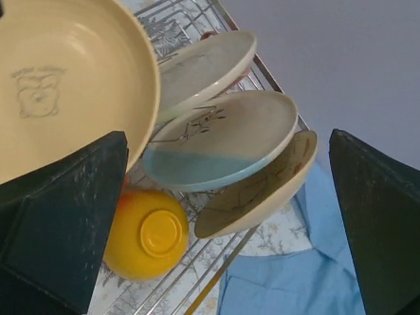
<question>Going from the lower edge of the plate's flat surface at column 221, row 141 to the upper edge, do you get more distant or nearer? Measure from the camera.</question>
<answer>More distant</answer>
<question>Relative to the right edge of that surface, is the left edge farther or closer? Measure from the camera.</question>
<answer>Farther</answer>
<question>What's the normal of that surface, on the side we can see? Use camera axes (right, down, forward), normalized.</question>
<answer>(-0.35, -0.79, -0.50)</answer>
